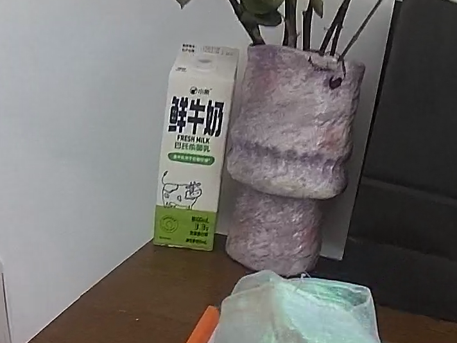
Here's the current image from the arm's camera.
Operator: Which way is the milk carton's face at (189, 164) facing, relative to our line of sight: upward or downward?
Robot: Down
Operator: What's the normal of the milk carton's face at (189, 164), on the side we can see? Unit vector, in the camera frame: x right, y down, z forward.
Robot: (-0.05, 0.21, -0.98)
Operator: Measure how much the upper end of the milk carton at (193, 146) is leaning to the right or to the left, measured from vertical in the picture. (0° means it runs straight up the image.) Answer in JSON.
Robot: {"direction": "right", "degrees": 6}
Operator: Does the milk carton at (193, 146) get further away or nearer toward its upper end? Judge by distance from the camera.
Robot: Nearer
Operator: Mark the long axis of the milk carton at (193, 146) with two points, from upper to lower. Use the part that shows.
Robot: (206, 44) and (184, 248)
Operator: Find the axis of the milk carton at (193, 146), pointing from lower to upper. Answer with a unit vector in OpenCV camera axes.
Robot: (0.11, -0.97, -0.20)
